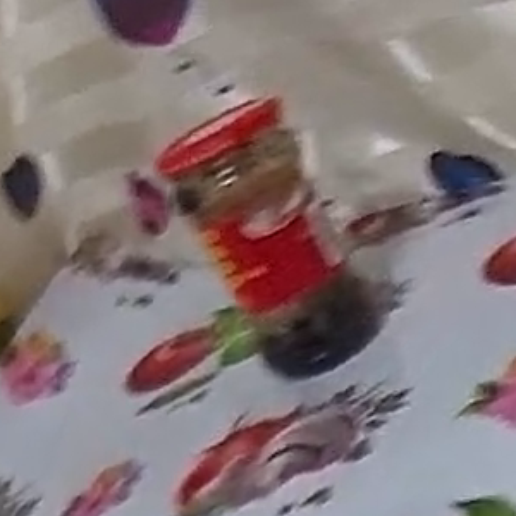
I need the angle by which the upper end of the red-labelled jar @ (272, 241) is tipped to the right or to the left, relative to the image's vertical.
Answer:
26° left
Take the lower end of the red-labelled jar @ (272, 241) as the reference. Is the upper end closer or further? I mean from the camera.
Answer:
Closer
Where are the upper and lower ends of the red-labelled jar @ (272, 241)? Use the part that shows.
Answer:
(212, 115) and (334, 367)
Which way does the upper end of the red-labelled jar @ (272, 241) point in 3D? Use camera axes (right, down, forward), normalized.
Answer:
[-0.45, -0.85, -0.28]
